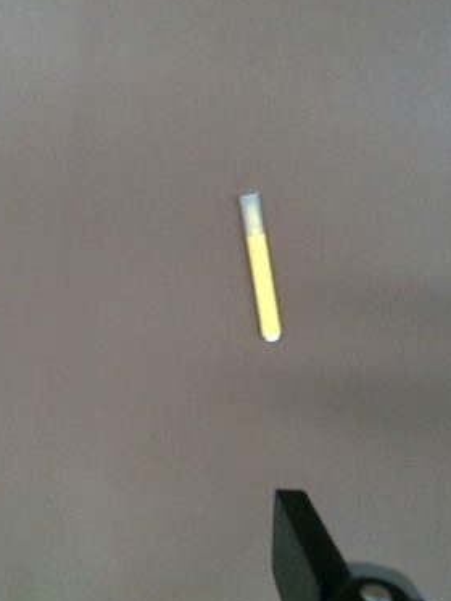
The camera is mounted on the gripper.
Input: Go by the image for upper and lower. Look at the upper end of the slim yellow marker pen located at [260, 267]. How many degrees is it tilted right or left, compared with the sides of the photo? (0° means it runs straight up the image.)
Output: 9 degrees left
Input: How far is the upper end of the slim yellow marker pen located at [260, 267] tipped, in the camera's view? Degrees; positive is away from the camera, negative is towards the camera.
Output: -13
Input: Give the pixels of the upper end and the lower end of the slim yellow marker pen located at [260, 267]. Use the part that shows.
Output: [249, 194] and [272, 341]
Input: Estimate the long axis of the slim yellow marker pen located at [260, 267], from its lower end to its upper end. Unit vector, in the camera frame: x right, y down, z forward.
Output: [-0.16, -0.95, -0.27]
